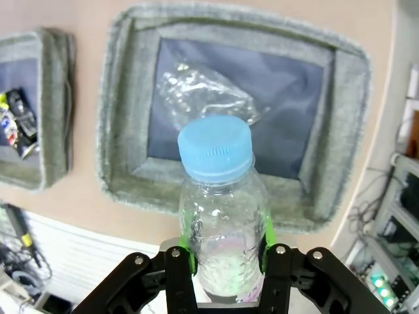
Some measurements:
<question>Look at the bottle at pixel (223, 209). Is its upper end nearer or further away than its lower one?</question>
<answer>Nearer</answer>
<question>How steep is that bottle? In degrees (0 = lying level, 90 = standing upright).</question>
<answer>1°</answer>
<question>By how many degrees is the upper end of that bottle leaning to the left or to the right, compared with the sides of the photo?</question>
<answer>5° to the left</answer>
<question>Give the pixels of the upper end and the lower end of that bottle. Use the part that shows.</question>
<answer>(214, 115) and (230, 303)</answer>
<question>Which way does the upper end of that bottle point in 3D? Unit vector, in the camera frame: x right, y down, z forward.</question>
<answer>[-0.10, -0.93, -0.36]</answer>
